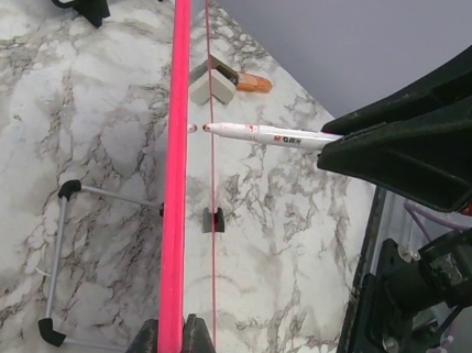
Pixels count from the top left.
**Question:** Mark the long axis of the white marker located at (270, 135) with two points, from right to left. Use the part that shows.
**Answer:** (340, 144) and (202, 127)

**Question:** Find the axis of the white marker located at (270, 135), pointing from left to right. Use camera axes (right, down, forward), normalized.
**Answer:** [0.99, 0.13, 0.06]

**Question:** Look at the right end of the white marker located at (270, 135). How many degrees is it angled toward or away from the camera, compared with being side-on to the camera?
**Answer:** away by 7°

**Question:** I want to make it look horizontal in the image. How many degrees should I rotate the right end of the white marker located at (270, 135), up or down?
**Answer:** turn it up by 7°

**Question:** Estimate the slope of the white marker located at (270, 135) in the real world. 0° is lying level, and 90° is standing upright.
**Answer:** 28°

